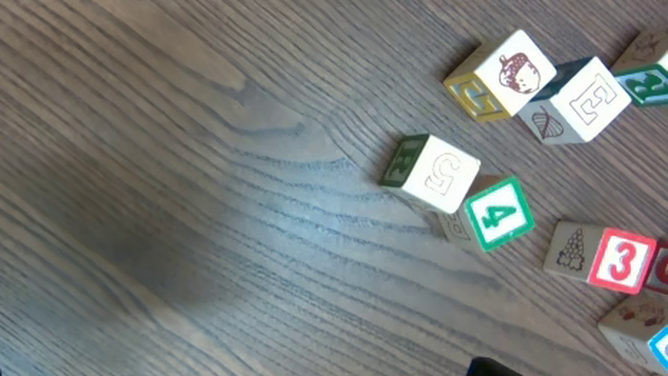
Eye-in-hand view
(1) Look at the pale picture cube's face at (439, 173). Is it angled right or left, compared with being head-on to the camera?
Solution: right
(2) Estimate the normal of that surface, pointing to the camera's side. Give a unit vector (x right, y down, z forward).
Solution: (0.28, 0.07, -0.96)
